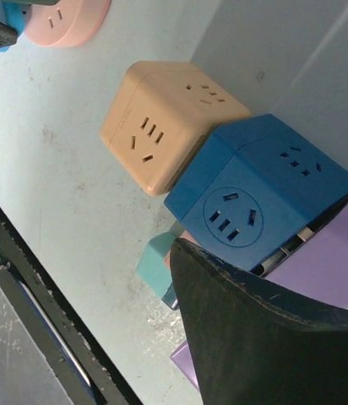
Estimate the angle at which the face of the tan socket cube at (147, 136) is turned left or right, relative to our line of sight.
Left by 41 degrees.
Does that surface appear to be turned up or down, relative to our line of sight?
Down.
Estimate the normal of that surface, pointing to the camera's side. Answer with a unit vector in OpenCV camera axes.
[-0.60, 0.24, -0.76]
